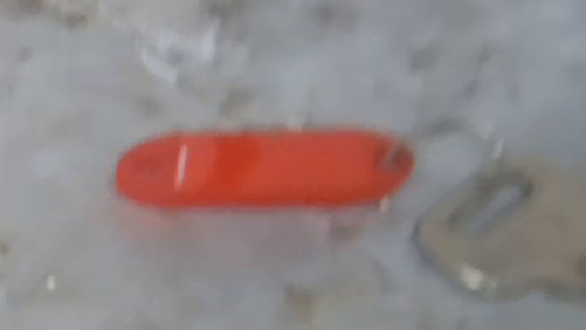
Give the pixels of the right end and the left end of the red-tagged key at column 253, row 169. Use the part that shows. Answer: column 413, row 166 and column 117, row 172
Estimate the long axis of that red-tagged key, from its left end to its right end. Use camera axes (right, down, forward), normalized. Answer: (0.99, 0.12, 0.09)
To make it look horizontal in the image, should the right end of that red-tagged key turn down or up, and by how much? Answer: Turn it down by 1 deg
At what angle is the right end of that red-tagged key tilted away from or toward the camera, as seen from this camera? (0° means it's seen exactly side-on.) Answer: Away by 4 deg
